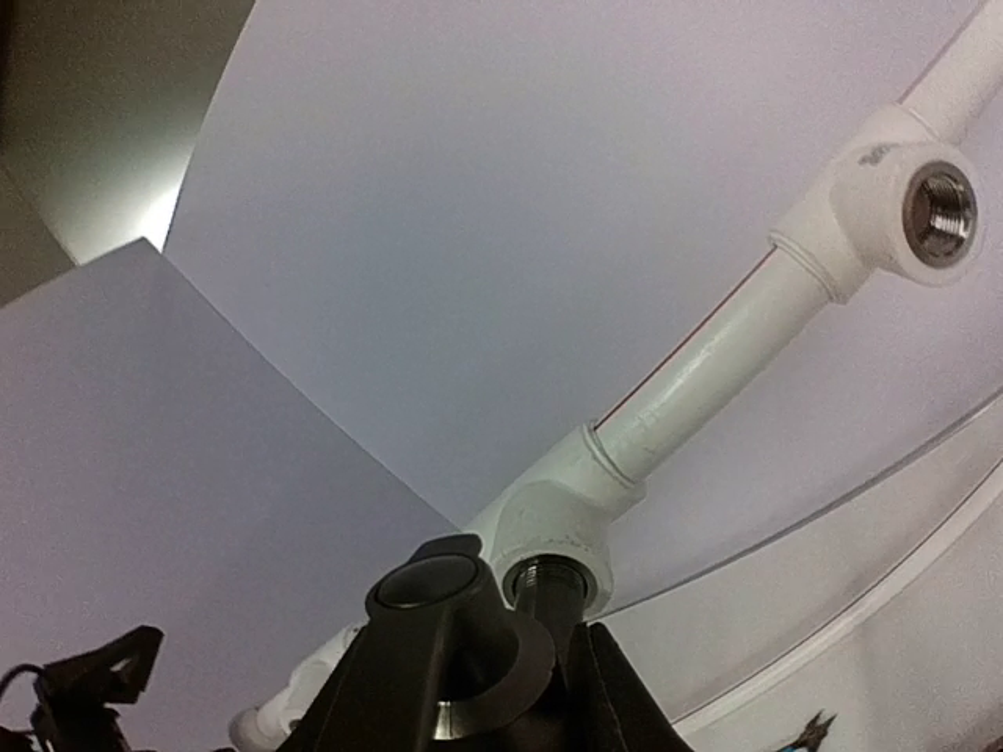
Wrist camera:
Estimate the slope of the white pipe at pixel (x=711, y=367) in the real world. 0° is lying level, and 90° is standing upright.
1 degree

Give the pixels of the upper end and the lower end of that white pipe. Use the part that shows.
(x=804, y=266) and (x=613, y=463)

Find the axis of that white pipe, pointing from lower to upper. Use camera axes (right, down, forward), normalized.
[0.66, -0.71, -0.25]

